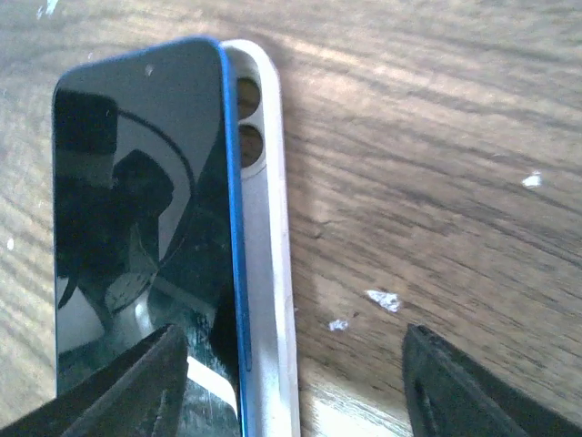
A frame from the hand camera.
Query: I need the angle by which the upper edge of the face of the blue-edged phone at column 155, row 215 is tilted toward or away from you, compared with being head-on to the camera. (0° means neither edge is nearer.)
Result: 4 degrees away
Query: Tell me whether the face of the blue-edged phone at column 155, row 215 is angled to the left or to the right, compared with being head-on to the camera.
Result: Left
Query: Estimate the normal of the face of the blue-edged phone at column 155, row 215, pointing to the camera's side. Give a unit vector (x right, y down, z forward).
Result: [-0.31, -0.04, -0.95]
